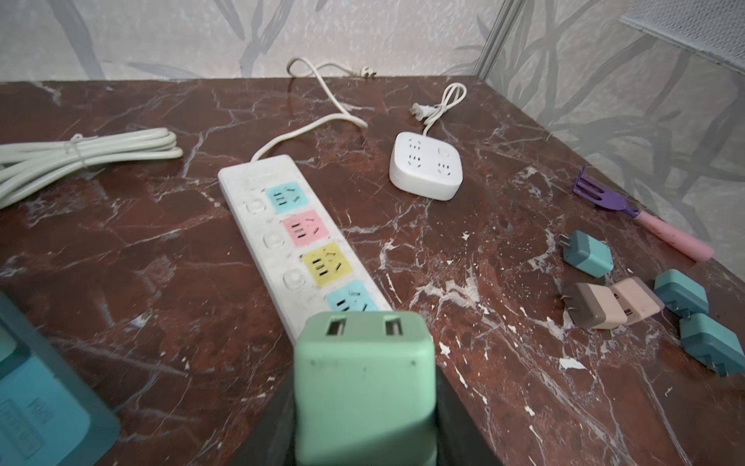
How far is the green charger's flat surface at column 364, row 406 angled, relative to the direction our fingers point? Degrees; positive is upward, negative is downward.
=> 26
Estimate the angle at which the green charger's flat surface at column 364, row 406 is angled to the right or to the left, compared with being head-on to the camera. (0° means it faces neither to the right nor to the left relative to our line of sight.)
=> 0°
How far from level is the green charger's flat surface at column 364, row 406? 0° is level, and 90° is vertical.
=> 41°
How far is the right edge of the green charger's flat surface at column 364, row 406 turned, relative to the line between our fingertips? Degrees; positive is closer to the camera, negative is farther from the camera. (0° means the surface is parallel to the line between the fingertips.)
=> 0
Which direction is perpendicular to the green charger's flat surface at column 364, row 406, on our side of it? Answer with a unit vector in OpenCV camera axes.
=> [0.02, 0.02, -1.00]
